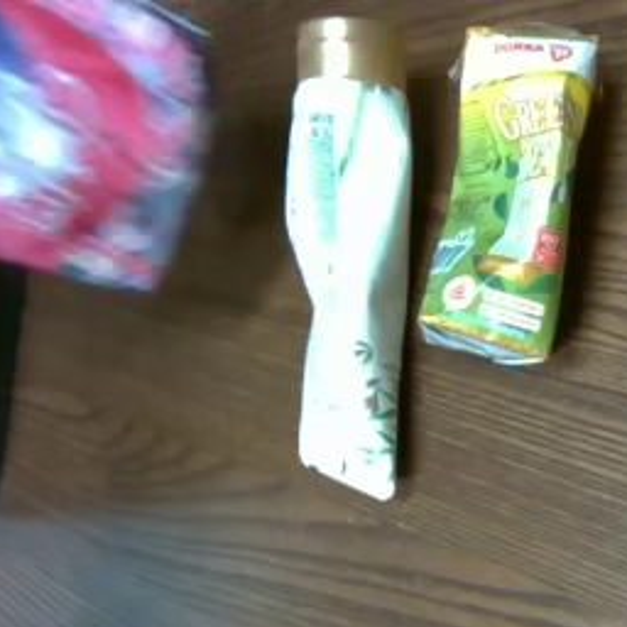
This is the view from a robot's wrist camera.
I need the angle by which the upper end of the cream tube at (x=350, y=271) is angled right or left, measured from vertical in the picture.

1° left

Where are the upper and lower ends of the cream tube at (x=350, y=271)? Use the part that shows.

(x=348, y=18) and (x=354, y=499)

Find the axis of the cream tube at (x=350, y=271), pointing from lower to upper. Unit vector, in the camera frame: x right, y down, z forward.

x=0.00, y=-1.00, z=-0.02

